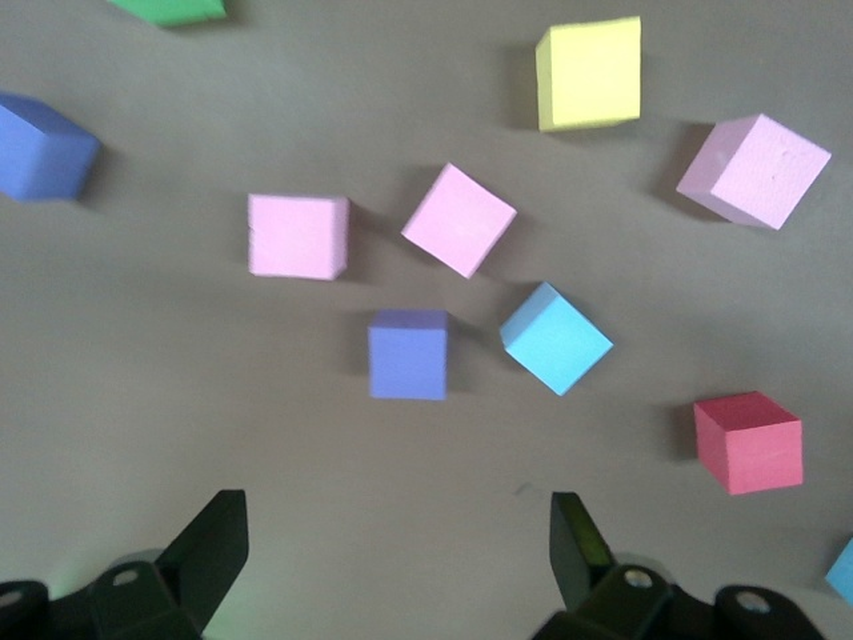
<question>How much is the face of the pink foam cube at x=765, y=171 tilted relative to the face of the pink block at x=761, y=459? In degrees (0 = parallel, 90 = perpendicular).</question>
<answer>1°.</answer>
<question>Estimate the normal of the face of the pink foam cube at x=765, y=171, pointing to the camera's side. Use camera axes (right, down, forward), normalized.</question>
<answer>[-0.05, 0.25, -0.97]</answer>
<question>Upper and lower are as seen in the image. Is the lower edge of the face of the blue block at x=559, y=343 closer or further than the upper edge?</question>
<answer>Further.</answer>
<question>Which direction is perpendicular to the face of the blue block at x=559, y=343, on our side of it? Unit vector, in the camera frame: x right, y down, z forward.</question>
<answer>[-0.05, 0.25, -0.97]</answer>
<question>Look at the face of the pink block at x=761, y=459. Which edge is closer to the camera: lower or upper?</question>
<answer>The upper edge.</answer>
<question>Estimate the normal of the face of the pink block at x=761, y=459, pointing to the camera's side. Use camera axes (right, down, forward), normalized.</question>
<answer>[-0.05, 0.26, -0.96]</answer>
